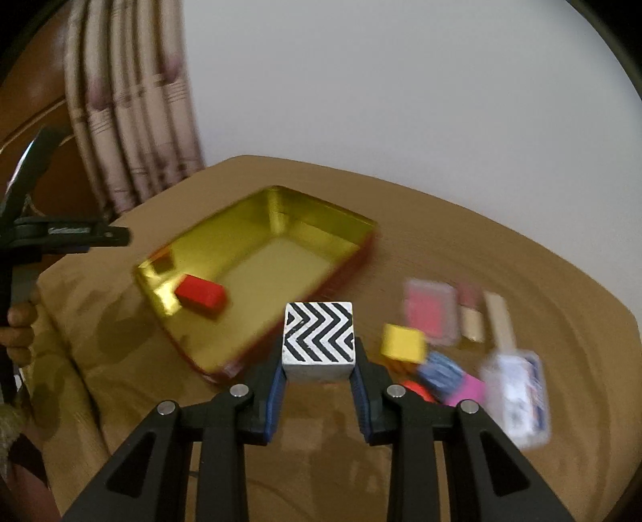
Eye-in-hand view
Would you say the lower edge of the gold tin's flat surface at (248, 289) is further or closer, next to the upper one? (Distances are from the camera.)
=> closer
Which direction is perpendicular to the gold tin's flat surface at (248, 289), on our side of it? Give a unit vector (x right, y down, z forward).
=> (-0.01, -0.75, -0.66)
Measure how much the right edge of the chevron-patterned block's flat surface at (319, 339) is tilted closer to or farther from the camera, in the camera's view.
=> 0°
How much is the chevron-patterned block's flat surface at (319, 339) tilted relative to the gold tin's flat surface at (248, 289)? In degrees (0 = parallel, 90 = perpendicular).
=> 6°
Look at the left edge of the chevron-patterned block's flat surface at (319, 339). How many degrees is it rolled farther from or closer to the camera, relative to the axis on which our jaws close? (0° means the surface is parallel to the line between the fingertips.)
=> 1° farther from the camera
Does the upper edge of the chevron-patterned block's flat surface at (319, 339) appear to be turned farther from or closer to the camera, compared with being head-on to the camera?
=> farther from the camera
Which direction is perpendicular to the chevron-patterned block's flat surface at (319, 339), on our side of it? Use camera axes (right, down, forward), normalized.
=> (0.00, -0.68, -0.74)
